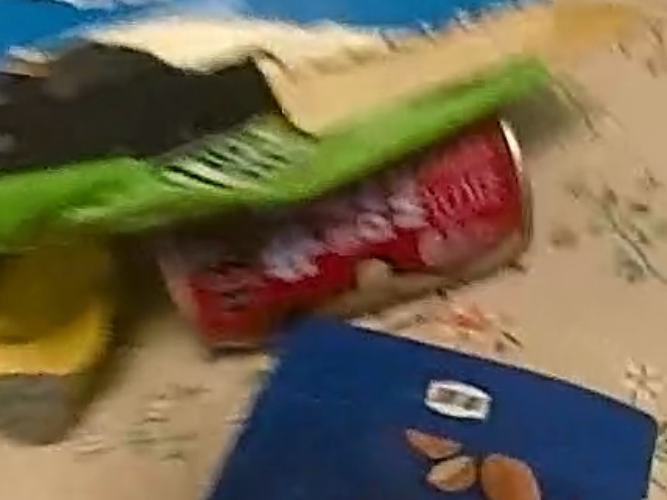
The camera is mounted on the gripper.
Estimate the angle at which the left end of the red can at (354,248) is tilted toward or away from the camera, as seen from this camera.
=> Toward by 6°.
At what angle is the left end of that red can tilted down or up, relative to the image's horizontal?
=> Down by 19°.
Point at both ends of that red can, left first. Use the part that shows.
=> (176,312) and (533,191)
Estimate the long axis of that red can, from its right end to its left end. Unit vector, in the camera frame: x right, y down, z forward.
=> (-0.94, 0.32, -0.07)
